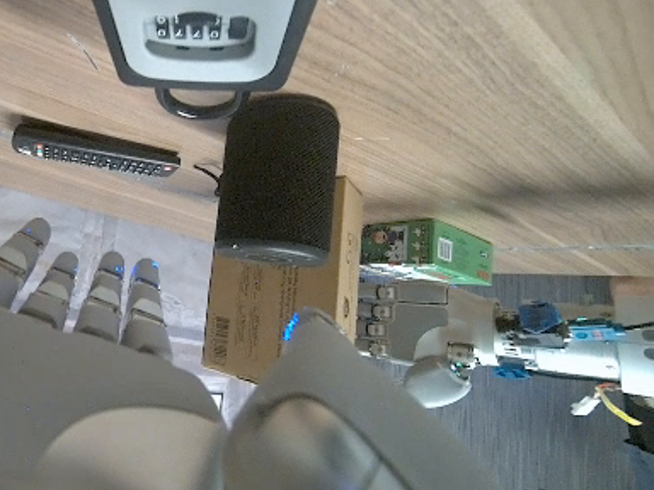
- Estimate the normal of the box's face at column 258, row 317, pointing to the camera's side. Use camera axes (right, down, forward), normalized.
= x=-0.28, y=-0.19, z=-0.94
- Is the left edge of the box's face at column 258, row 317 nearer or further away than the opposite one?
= further away
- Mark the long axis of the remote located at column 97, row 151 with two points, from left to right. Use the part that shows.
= column 13, row 133 and column 179, row 167
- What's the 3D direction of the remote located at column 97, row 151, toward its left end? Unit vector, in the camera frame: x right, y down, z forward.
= x=-0.76, y=-0.14, z=-0.63
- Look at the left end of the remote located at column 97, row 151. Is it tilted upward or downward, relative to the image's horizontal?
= upward
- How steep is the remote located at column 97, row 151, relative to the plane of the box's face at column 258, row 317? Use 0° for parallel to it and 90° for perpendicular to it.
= 57 degrees
